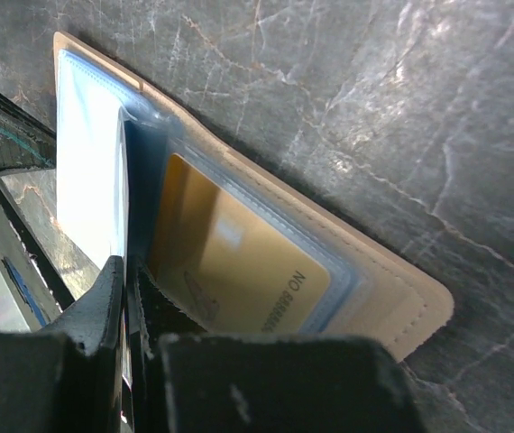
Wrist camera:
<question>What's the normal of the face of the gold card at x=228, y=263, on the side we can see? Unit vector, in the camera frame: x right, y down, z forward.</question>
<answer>[-0.63, 0.25, -0.73]</answer>
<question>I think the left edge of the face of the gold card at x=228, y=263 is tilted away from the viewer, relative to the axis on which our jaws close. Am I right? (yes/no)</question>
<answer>yes</answer>
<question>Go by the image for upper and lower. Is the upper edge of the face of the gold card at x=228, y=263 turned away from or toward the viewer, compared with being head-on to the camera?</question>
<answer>toward</answer>
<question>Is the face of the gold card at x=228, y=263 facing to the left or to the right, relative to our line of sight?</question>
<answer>left</answer>
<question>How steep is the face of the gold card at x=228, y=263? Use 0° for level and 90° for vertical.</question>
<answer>2 deg</answer>
